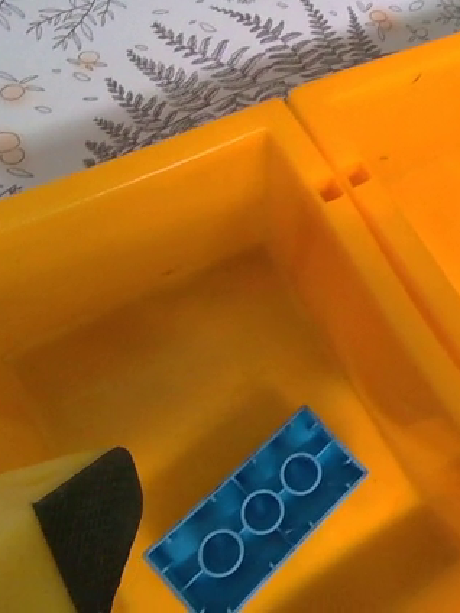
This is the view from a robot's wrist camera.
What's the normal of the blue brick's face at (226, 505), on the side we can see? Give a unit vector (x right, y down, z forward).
(-0.03, -0.30, -0.95)
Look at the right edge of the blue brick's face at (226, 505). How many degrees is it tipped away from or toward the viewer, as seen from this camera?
toward by 2 degrees
